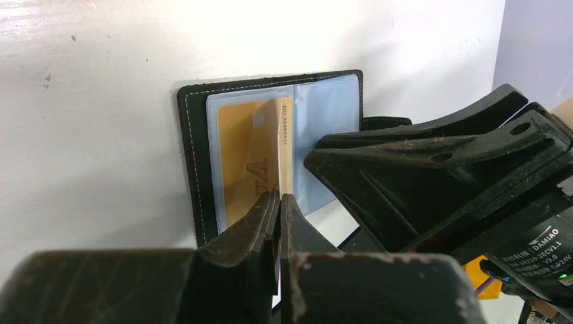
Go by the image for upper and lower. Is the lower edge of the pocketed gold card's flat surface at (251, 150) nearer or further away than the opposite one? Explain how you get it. Normal (right, down, forward): [0.67, 0.22, -0.71]
Result: Further away
